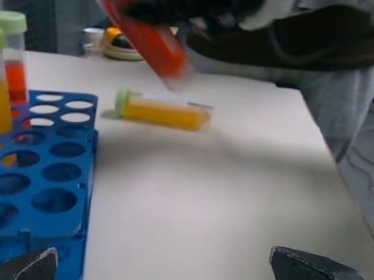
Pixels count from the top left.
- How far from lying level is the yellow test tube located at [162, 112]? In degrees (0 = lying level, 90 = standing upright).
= 2°.
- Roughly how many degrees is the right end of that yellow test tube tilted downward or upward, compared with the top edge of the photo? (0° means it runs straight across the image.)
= Down by 10°.
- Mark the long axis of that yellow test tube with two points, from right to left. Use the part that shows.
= [210, 120] and [115, 104]
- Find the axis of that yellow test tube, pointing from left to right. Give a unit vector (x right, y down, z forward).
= [0.98, 0.19, 0.00]
